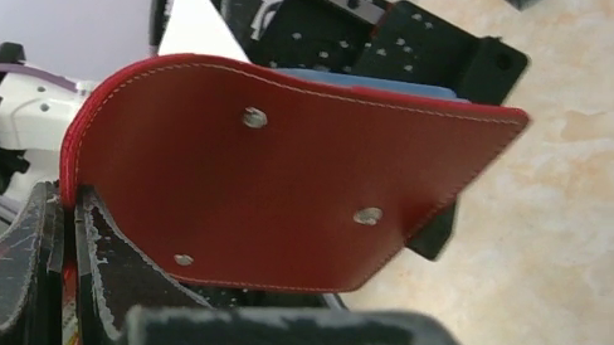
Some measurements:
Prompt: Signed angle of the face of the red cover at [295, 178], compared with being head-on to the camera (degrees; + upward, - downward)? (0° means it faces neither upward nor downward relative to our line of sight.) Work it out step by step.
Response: Normal (right, down, forward): x=0.31, y=0.69, z=-0.65
Result: -47

